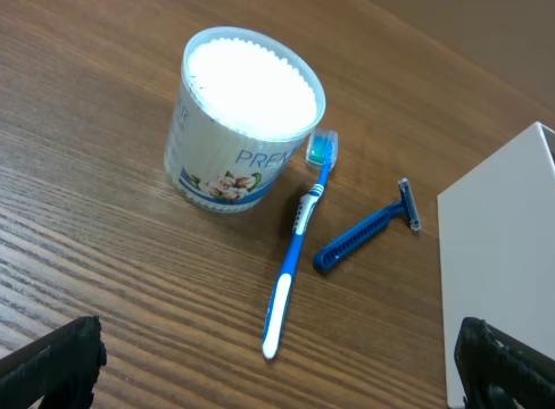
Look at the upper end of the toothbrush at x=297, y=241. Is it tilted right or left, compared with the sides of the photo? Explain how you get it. Ends: upper x=331, y=131; lower x=261, y=357
Result: right
